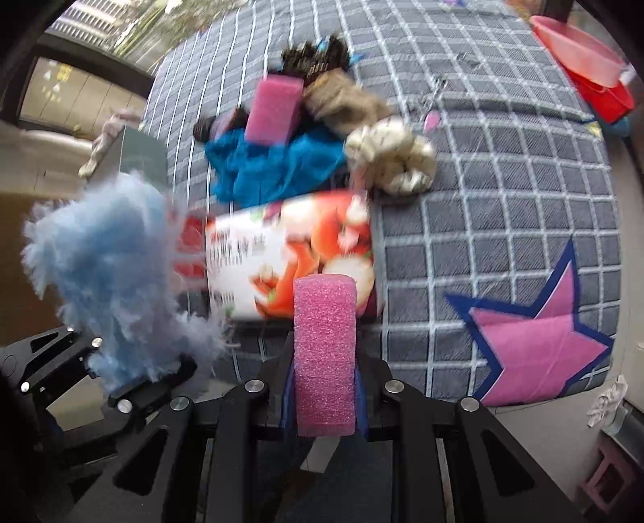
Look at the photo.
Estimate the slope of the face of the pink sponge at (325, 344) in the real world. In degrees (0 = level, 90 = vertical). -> 15 degrees
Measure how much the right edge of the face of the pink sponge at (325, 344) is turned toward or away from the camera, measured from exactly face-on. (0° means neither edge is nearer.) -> toward the camera by 4 degrees
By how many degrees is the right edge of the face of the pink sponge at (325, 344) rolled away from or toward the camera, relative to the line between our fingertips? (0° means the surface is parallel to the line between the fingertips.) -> toward the camera by 4 degrees
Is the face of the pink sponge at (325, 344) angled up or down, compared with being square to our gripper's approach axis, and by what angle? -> up by 17 degrees
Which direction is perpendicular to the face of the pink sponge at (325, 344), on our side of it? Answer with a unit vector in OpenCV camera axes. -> (-0.09, -0.10, -0.99)
